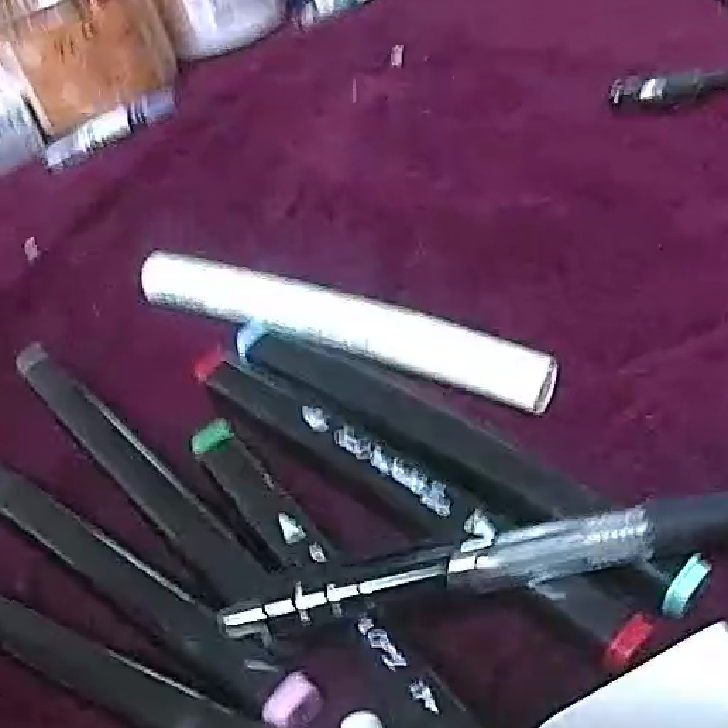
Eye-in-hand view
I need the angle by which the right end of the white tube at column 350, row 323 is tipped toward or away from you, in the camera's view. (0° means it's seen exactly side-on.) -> 34° toward me
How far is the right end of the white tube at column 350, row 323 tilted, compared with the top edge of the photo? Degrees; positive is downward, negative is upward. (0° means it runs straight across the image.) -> 16
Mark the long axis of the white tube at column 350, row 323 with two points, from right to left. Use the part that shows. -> column 555, row 389 and column 141, row 271
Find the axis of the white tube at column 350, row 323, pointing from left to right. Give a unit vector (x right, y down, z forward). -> x=0.82, y=0.27, z=-0.50
